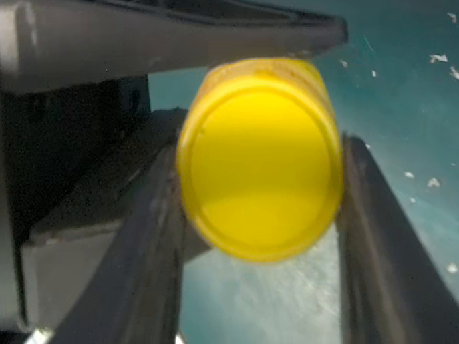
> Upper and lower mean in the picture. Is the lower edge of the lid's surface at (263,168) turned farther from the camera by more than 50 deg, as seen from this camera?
no
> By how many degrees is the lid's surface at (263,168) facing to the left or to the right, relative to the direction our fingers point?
left by 3 deg
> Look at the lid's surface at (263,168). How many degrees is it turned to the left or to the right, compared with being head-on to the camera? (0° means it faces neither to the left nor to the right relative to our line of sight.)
left by 2 deg
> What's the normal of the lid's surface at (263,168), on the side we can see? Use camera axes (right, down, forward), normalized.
(-0.10, 0.44, -0.89)
